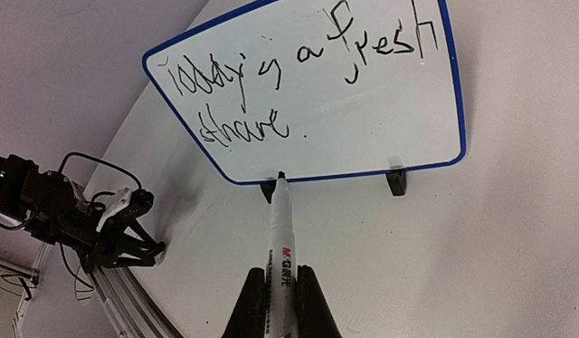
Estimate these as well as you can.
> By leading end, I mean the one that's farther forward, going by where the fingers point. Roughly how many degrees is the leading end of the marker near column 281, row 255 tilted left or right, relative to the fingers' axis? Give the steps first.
Ends: upper column 281, row 172; lower column 281, row 337
Axis, lower to upper (right, down, forward): (-0.02, -0.57, 0.82)
Fingers: (-0.02, -0.57, 0.82)
Result: 0°
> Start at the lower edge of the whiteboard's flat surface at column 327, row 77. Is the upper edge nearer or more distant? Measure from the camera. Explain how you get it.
Normal (right, down, forward): (-0.27, 0.74, -0.61)
Result: Nearer
